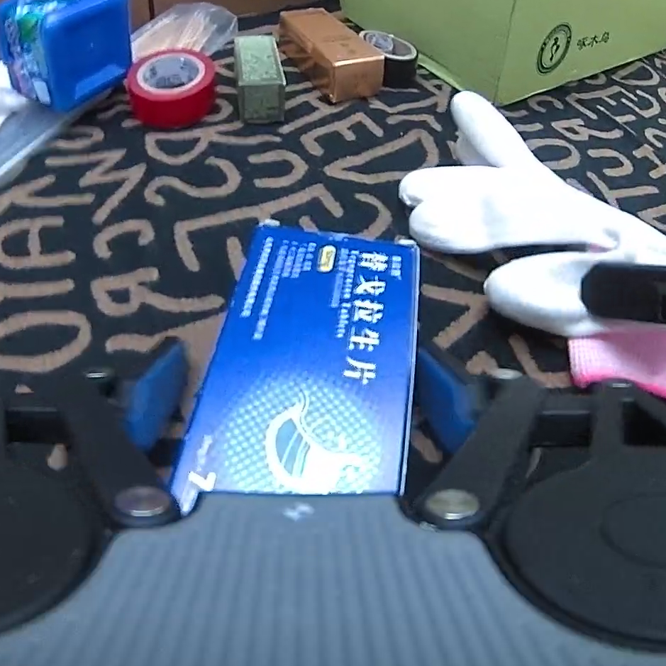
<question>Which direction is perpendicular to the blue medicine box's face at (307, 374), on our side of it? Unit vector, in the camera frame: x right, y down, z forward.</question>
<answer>x=0.06, y=-0.56, z=-0.82</answer>
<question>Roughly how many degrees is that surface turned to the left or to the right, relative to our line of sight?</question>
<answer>1° to the right.</answer>
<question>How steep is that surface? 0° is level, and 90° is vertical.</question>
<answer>1°.</answer>
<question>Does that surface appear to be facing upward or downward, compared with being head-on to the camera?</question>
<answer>Upward.</answer>
